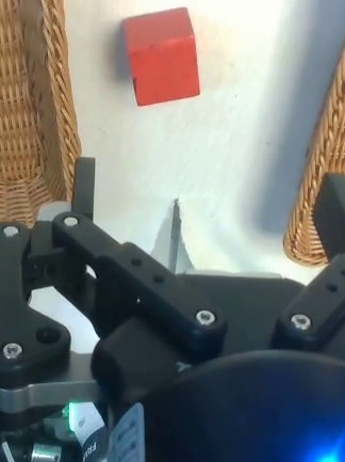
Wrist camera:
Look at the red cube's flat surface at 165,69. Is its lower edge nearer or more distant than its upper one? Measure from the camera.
More distant.
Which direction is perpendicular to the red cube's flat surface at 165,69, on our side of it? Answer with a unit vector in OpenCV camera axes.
(0.09, 0.67, -0.74)
